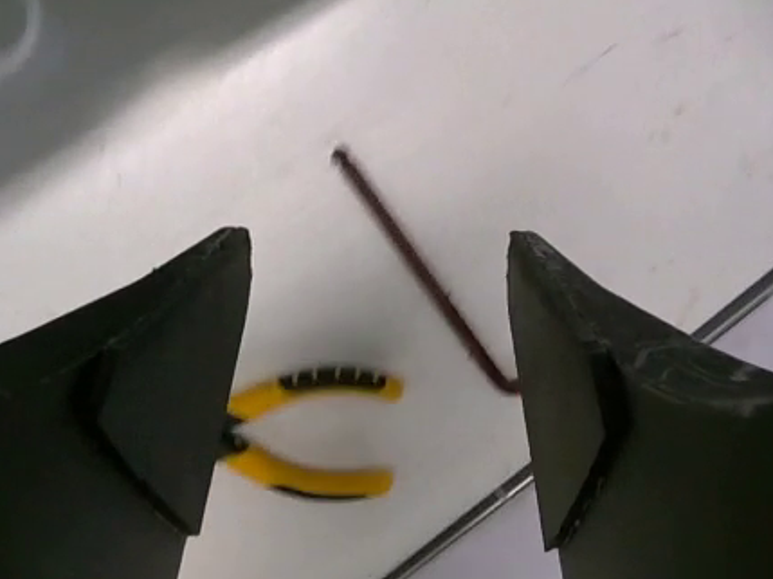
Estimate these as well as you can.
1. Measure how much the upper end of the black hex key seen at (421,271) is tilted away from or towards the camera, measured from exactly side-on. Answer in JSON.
{"direction": "towards", "degrees": 16}
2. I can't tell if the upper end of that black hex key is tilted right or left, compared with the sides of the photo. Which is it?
left
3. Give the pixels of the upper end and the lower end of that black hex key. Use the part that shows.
(336,149) and (511,399)
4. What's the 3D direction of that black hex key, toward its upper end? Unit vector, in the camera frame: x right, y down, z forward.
x=-0.57, y=-0.78, z=-0.26
